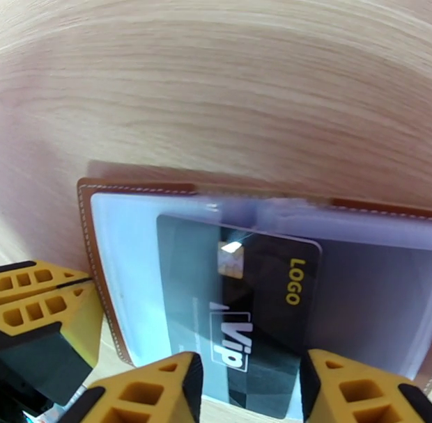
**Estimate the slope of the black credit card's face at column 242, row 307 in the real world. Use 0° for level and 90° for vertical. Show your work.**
Normal (right, down, forward): [-0.44, 0.26, -0.86]
Up: [-0.43, 0.28, -0.86]
Result: 2°

